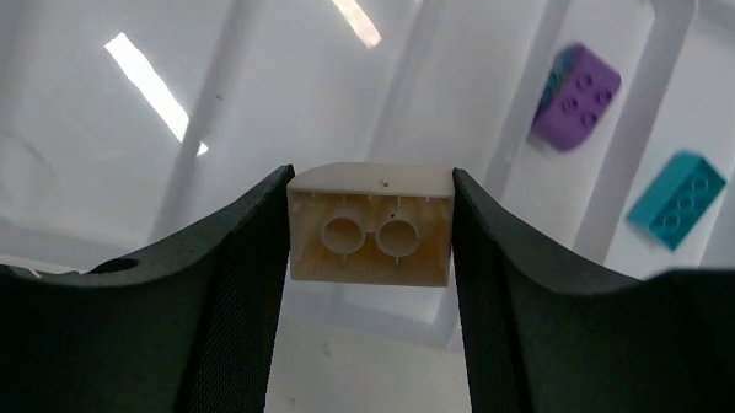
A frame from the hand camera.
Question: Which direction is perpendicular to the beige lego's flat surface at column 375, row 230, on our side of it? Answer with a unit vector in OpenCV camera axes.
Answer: x=-0.07, y=0.28, z=-0.96

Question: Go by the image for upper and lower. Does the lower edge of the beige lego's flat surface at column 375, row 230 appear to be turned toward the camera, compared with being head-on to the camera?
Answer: No

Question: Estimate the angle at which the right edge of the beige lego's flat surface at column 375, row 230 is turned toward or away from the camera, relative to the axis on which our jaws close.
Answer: Toward the camera by 1°

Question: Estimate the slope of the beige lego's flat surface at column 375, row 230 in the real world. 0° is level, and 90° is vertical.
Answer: 12°

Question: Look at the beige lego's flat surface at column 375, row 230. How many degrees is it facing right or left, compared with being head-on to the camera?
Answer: Left by 3°

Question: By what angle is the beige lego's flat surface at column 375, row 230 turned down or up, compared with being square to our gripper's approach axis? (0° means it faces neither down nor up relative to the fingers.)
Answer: Up by 44°

